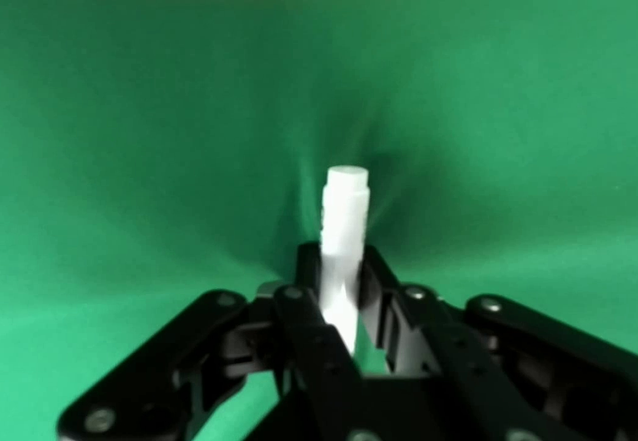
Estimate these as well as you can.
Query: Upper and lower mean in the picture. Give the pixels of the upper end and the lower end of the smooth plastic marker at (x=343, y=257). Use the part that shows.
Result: (x=347, y=165) and (x=338, y=352)
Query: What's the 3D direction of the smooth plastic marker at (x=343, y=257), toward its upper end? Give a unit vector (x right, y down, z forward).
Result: x=0.03, y=-0.95, z=-0.31
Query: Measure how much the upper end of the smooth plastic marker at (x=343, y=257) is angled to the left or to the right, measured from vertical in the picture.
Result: Right by 3 deg.
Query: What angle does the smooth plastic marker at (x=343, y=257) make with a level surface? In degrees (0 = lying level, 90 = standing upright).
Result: 0 deg.
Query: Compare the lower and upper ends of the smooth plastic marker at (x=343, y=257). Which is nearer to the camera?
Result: Upper.
